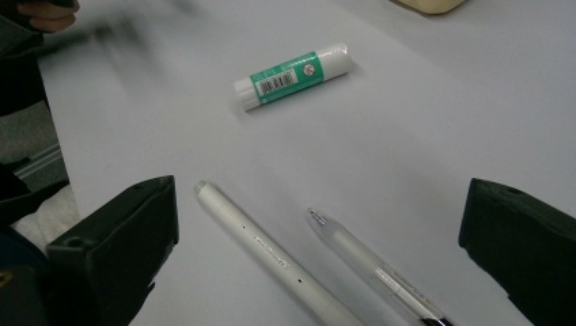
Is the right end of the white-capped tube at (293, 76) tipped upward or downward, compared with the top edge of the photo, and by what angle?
upward by 22 degrees
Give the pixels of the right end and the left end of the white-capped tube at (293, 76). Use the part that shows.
(349, 53) and (239, 98)
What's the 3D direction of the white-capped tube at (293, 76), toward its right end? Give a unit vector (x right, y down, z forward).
[0.92, -0.39, 0.04]
